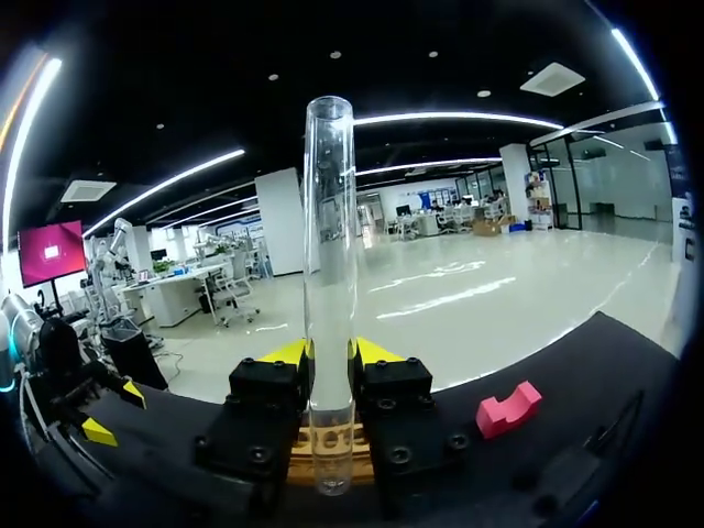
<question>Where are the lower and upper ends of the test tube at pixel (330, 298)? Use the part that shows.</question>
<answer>(334, 495) and (330, 96)</answer>
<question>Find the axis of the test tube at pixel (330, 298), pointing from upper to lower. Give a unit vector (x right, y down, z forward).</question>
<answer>[0.01, 1.00, -0.02]</answer>
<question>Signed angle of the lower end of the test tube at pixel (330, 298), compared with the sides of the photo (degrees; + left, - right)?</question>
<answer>-1</answer>
